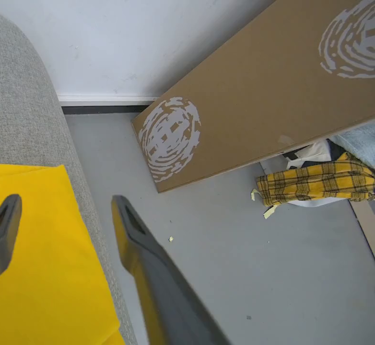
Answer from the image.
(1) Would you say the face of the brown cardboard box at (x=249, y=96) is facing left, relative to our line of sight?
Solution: Yes.
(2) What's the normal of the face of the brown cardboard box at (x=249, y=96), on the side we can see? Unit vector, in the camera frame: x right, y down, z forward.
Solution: (-0.57, 0.15, -0.81)
